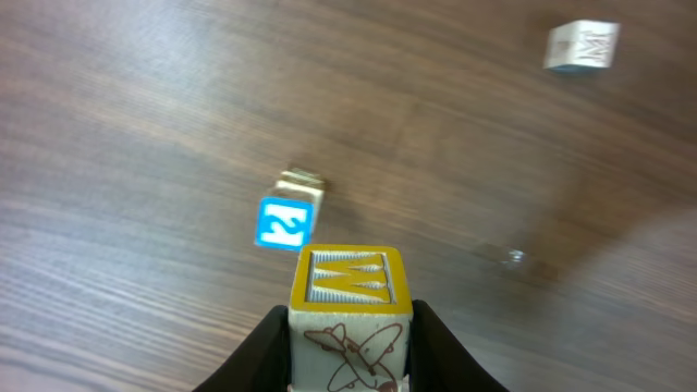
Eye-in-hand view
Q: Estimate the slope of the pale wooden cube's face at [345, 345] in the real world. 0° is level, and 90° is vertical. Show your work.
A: Normal (right, down, forward): [0.02, 0.30, -0.95]
Up: [0.07, 0.22, -0.97]
Result: 6°.
